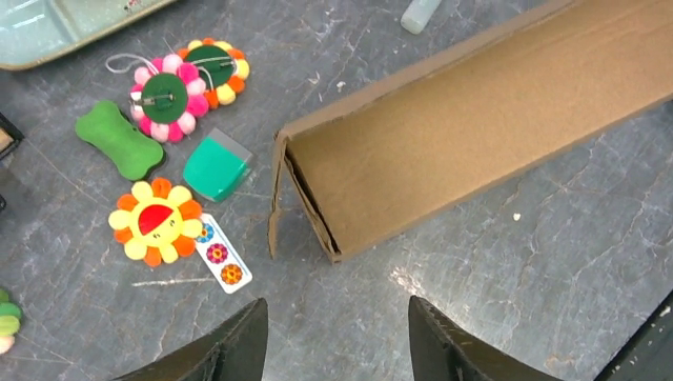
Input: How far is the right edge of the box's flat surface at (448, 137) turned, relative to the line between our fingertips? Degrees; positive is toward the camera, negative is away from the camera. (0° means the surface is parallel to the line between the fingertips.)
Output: -1
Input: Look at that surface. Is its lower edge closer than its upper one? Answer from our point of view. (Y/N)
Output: Y
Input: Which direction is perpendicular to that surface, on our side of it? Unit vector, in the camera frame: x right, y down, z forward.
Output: (0.00, -0.15, -0.99)
